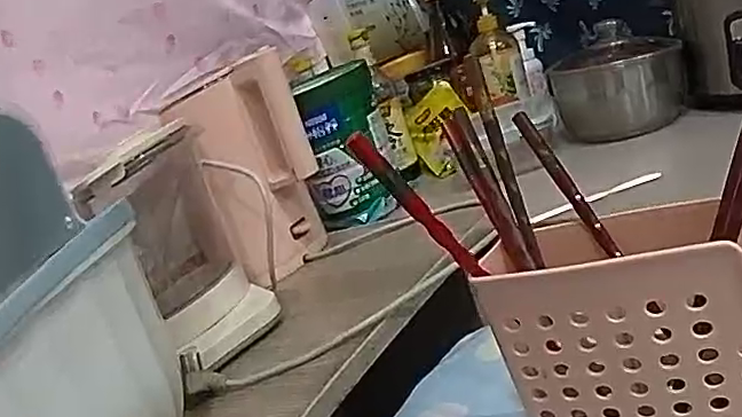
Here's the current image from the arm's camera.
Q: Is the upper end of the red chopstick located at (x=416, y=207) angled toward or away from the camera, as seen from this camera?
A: Toward
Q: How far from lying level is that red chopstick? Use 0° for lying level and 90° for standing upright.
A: 68°
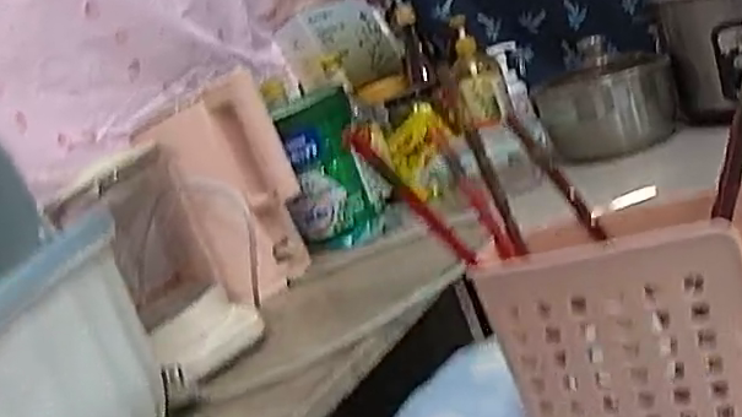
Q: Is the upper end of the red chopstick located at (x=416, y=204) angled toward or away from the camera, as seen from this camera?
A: Toward
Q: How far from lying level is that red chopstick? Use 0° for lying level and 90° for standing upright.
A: 68°
